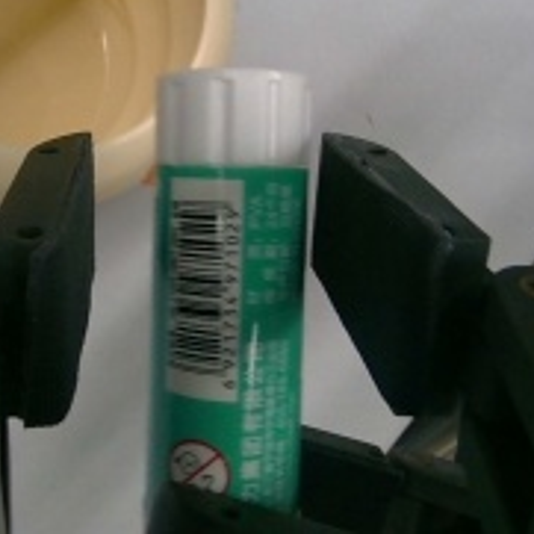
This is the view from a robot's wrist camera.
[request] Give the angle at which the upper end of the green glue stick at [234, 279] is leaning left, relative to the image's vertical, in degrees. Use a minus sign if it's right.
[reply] -3
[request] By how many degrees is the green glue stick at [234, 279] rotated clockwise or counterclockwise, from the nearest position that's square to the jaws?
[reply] Clockwise by 2°.
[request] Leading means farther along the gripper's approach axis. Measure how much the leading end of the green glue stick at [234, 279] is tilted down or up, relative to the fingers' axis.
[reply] Up by 73°.
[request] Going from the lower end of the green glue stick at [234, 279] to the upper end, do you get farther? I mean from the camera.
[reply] No.
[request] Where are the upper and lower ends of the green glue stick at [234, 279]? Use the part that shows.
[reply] [243, 69] and [224, 509]
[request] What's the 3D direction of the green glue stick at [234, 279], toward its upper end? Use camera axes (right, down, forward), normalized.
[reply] x=0.05, y=-0.99, z=-0.14
